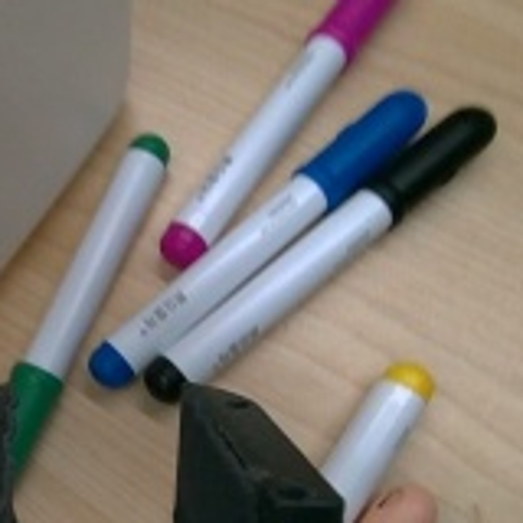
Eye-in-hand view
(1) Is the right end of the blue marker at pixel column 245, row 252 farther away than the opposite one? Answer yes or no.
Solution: yes
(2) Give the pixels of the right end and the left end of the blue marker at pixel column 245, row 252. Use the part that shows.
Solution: column 420, row 99 and column 98, row 380
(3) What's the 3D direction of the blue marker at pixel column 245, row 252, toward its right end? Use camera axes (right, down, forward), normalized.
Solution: x=0.69, y=-0.62, z=0.38
